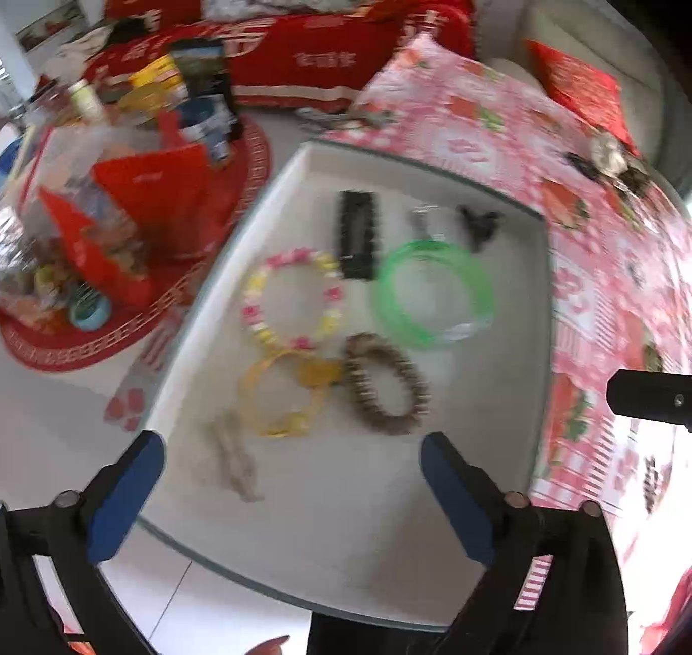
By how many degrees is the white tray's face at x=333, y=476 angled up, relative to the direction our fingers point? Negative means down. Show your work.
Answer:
Normal (right, down, forward): [0.07, -0.37, -0.93]
Fingers: [-0.18, -0.21, 0.96]
Result: 34
